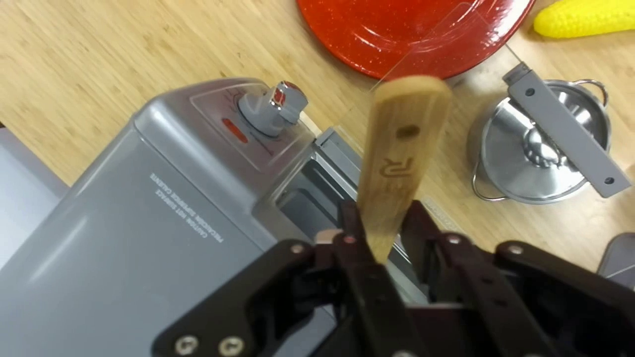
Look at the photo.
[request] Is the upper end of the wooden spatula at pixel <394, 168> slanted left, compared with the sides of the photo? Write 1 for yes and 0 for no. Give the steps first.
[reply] Ends: upper <421, 74>; lower <368, 258>
Result: 0
